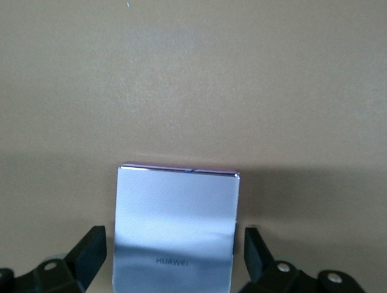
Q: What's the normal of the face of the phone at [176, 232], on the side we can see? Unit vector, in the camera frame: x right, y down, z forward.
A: [-0.08, 0.05, -1.00]
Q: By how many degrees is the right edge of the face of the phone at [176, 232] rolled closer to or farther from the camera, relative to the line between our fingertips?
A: Closer to the camera by 5°.
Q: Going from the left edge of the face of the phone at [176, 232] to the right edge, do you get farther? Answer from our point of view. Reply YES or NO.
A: NO
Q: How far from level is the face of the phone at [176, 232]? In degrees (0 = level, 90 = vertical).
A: 1°.
